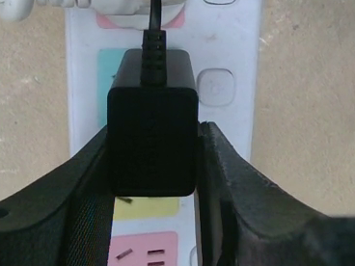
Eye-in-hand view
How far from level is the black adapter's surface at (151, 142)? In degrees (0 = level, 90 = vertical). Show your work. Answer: Normal (right, down, forward): x=0.06, y=0.40, z=-0.92
Up: x=0.16, y=0.40, z=-0.90
Result: 6°
